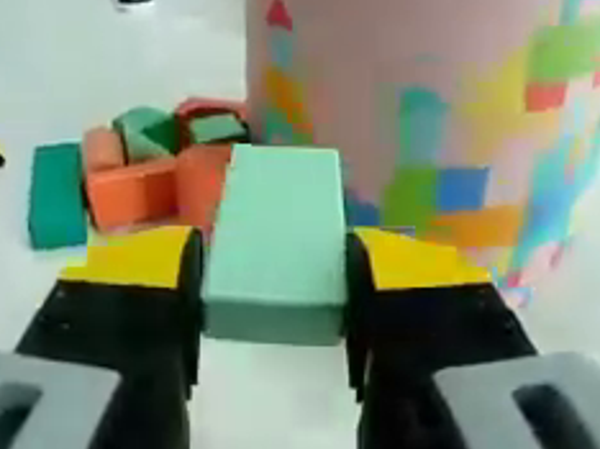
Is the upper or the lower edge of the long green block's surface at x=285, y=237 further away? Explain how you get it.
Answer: Normal (right, down, forward): (0.07, -0.74, -0.66)
Result: upper
